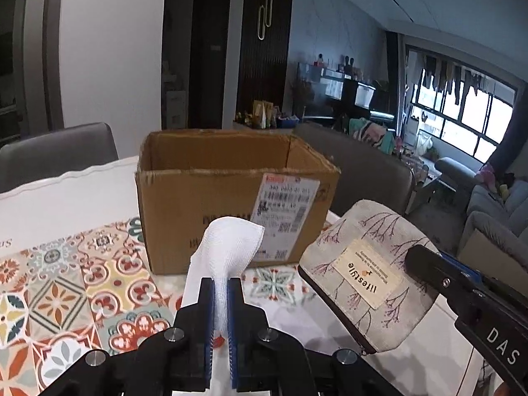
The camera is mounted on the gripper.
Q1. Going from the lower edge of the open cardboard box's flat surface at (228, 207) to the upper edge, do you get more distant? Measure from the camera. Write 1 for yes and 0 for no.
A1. 0

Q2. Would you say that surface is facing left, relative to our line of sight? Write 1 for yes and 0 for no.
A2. 0

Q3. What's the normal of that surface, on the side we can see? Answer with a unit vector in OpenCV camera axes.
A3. [0.31, 0.53, -0.79]

